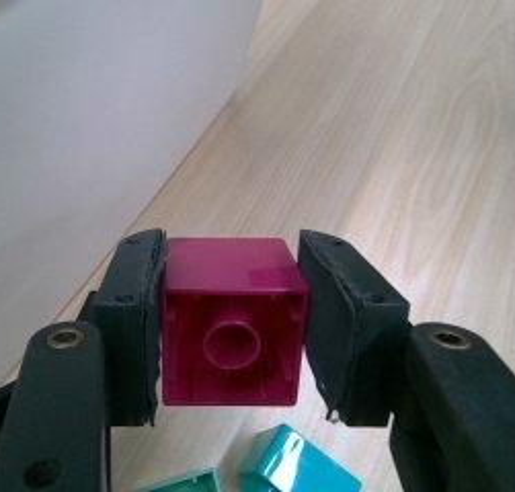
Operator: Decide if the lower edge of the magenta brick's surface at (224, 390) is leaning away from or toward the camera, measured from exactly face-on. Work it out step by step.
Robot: Normal (right, down, forward): (0.17, 0.20, -0.97)
Result: Away from the camera
